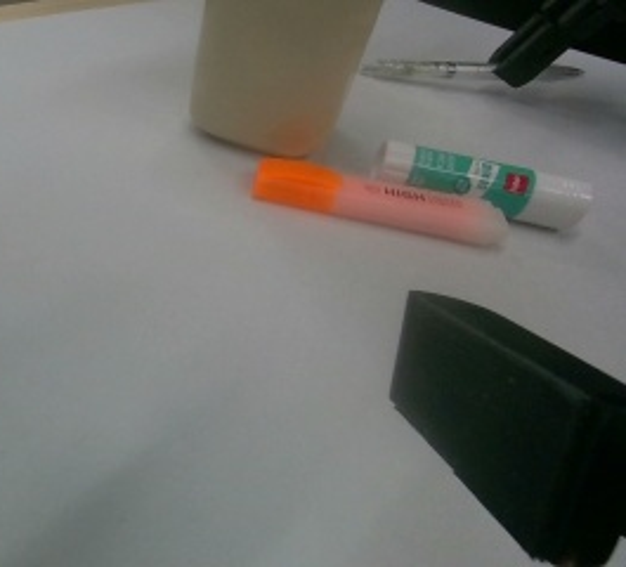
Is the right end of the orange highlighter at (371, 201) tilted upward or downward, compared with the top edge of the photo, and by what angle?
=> down by 12°
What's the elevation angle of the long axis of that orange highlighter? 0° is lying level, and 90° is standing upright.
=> 1°
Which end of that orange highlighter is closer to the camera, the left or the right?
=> left
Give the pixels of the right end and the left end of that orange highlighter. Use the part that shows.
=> (507, 229) and (256, 177)
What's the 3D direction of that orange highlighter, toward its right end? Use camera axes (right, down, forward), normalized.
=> (0.95, 0.23, 0.19)
